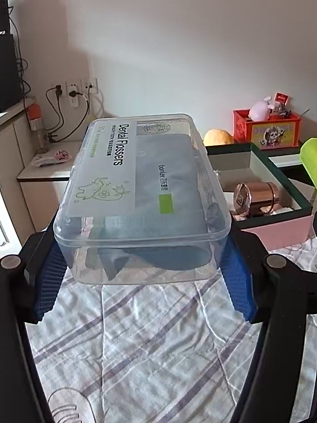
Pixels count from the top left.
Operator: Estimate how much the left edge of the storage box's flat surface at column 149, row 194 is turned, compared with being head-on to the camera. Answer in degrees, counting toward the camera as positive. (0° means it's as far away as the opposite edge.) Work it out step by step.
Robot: Normal (right, down, forward): [0.03, -0.64, -0.77]
Result: 1
